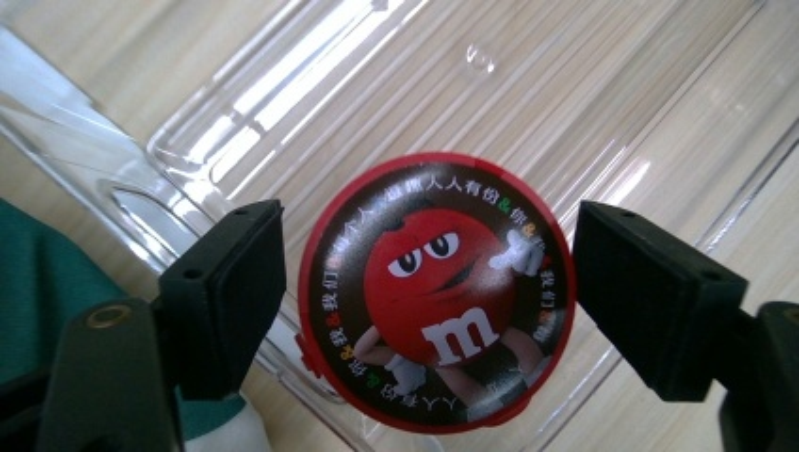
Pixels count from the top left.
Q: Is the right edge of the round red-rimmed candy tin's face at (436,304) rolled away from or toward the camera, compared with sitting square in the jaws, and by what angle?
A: Away by 2 deg
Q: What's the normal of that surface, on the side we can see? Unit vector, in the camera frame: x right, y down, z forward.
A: (0.04, -0.06, -1.00)
